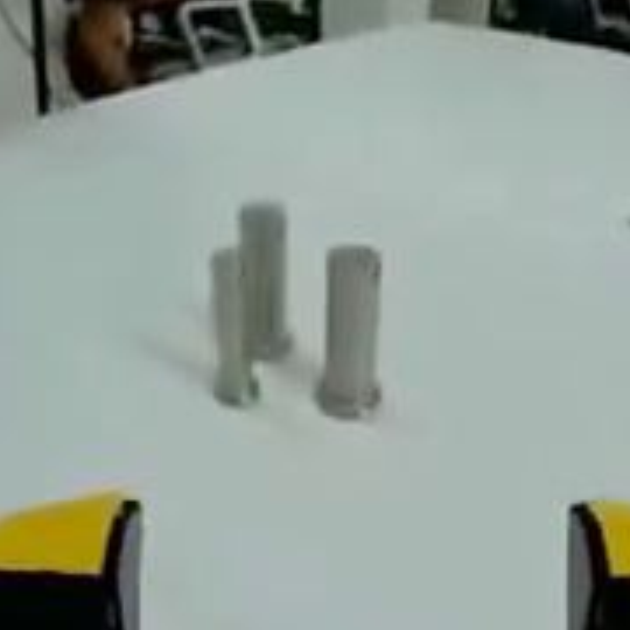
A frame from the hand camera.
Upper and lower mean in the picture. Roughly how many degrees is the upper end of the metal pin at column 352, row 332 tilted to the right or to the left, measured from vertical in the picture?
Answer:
right by 3 degrees
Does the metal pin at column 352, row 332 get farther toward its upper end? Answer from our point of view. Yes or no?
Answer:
no
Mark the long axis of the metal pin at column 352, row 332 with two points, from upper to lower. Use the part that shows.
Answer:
column 356, row 246 and column 346, row 418
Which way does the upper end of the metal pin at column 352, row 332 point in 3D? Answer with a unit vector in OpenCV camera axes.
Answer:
[0.03, -0.87, -0.49]
